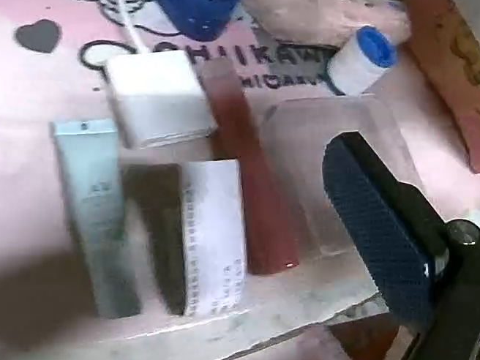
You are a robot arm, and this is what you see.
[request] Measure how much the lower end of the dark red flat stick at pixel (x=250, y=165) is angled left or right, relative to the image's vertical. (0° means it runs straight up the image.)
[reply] 19 deg right
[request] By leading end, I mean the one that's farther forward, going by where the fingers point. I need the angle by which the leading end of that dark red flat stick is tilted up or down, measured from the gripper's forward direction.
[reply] 34 deg up
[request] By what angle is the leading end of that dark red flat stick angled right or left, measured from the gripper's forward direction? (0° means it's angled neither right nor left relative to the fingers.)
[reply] 14 deg left
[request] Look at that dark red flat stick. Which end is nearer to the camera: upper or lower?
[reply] lower
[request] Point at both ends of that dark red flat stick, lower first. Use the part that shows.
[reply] (x=285, y=271) and (x=212, y=60)
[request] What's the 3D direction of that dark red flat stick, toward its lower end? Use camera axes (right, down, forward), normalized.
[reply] x=0.31, y=0.92, z=-0.24
